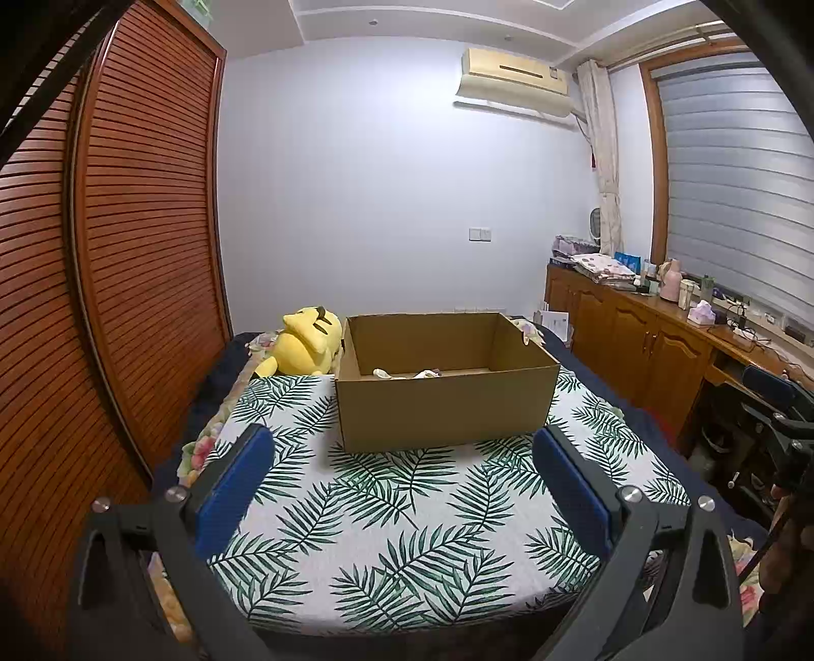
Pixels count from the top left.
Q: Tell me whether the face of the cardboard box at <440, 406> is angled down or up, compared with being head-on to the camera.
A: Down.
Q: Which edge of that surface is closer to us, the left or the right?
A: The left edge.
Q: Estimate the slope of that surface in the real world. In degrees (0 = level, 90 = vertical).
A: 88 degrees.
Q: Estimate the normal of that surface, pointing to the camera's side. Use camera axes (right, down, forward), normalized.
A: [0.13, 0.40, -0.91]
